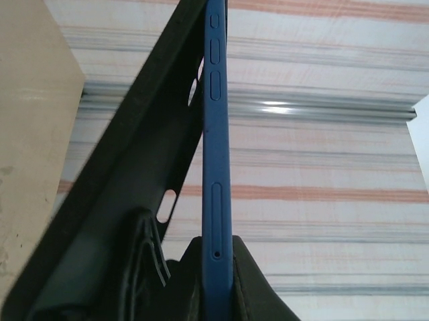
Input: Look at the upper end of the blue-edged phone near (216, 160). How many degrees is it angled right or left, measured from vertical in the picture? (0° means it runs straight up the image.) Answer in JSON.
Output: {"direction": "left", "degrees": 1}
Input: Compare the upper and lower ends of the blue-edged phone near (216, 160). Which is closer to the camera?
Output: The lower end
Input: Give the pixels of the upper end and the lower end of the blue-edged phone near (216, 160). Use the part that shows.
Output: (212, 0) and (219, 320)
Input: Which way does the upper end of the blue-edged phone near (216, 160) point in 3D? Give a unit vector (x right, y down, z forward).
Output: x=-0.02, y=-0.93, z=0.36
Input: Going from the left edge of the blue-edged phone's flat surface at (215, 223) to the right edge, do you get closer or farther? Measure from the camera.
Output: Farther
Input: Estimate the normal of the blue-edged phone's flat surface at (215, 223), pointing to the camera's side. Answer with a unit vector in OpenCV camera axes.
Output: x=0.18, y=-0.34, z=-0.92
